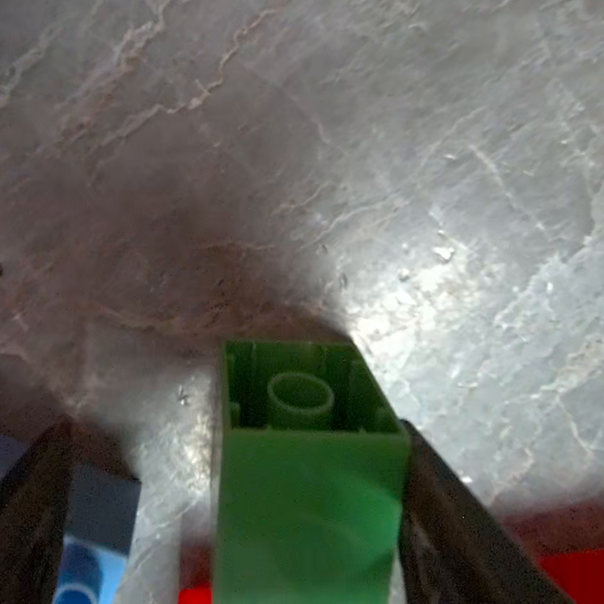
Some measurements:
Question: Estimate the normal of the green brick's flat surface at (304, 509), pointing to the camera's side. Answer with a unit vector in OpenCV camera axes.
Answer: x=0.17, y=0.38, z=-0.91

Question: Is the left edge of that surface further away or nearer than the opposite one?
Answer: Nearer

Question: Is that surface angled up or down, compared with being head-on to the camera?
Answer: Down

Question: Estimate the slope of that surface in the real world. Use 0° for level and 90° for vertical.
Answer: 1°

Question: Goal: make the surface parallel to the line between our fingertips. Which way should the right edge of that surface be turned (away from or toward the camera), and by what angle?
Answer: Turn it 1° toward the camera

